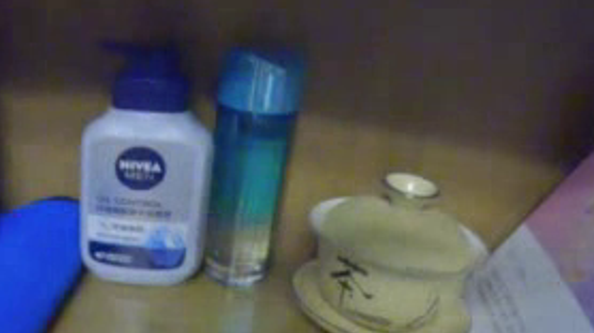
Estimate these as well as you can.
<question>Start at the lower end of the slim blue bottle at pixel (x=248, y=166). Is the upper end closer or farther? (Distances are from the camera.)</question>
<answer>Closer.</answer>
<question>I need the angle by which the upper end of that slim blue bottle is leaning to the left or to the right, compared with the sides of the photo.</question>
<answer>8° right.</answer>
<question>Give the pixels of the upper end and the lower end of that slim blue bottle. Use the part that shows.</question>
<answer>(x=264, y=49) and (x=232, y=285)</answer>
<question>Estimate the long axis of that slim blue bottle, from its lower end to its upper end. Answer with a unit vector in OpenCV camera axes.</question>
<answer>(0.15, -0.94, -0.32)</answer>
